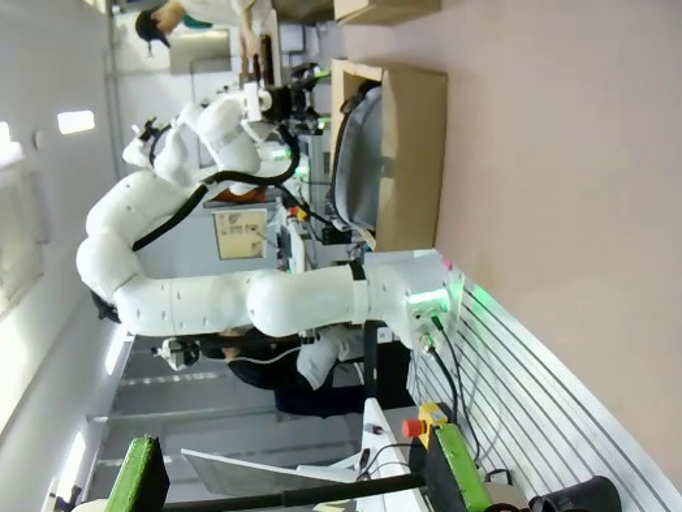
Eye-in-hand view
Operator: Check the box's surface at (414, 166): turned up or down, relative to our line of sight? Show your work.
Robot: Normal (right, down, forward): x=0.21, y=0.41, z=-0.89
Result: down
